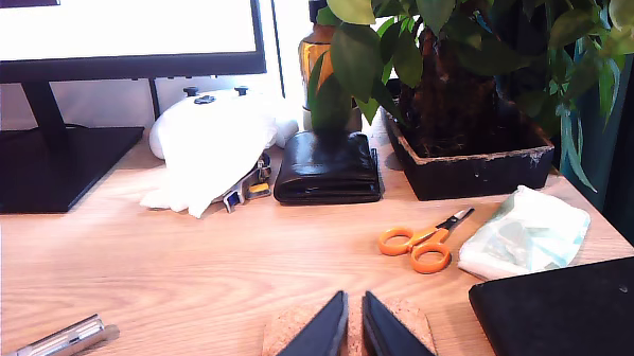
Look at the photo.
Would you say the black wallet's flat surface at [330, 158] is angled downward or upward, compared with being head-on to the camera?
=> Up
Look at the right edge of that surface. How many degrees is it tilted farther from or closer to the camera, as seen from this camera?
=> Closer by 7°
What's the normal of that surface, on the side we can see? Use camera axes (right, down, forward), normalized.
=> x=-0.08, y=-0.86, z=-0.51
